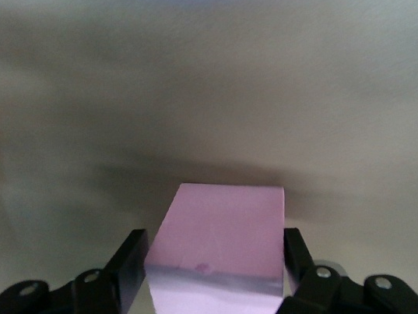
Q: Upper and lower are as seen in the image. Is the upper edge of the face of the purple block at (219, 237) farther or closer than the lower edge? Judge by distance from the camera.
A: farther
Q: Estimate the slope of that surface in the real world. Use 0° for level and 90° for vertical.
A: 90 degrees
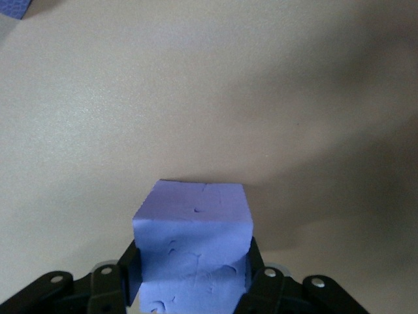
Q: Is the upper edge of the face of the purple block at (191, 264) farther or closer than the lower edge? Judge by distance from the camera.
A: closer
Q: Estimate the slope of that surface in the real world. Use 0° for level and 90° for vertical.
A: 4 degrees
